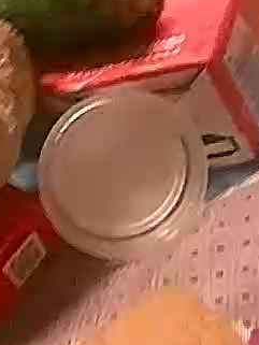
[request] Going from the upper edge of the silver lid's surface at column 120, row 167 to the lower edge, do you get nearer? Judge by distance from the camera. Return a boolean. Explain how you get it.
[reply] Normal (right, down, forward): (0.13, 0.16, -0.98)
Result: false
